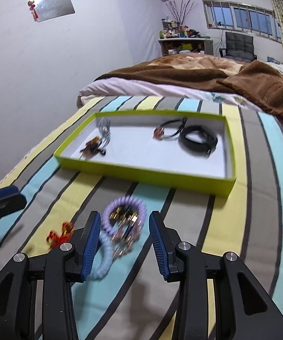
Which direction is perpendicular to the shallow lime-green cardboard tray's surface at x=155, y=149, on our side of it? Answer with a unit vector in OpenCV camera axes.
(-0.15, -0.68, -0.71)
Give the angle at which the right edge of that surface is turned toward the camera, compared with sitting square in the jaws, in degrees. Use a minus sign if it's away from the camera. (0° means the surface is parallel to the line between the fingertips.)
14
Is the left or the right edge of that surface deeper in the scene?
The left edge.
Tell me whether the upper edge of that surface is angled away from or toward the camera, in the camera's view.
Away from the camera.
